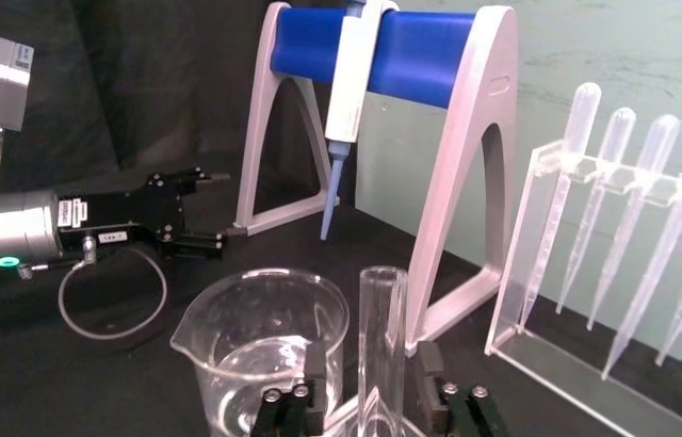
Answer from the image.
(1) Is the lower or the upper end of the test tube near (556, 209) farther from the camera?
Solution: lower
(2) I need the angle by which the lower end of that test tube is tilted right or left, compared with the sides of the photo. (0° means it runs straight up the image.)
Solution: 16° left
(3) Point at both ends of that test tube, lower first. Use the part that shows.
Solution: (522, 326) and (592, 82)
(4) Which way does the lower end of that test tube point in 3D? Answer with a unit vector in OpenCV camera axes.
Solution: (-0.02, 0.89, 0.46)
